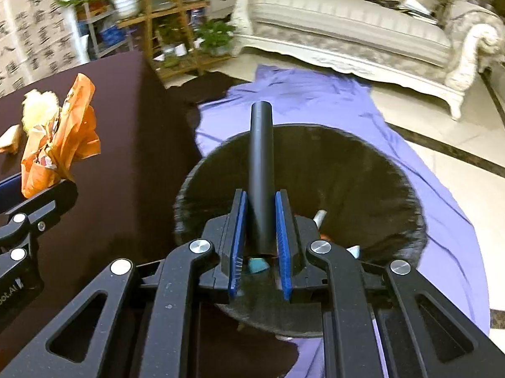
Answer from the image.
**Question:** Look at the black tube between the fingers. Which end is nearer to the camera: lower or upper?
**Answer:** lower

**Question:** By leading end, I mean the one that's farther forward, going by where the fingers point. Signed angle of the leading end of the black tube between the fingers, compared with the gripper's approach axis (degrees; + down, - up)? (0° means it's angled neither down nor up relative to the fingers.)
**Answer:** -35

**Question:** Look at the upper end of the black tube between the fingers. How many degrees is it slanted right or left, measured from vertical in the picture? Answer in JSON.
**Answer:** {"direction": "left", "degrees": 2}

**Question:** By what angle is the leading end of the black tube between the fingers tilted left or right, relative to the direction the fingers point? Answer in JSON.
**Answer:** {"direction": "left", "degrees": 2}

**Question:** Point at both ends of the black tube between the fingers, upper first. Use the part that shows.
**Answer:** 260,101 and 265,255

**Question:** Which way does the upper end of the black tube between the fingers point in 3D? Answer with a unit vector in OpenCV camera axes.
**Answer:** [-0.01, -0.88, 0.48]

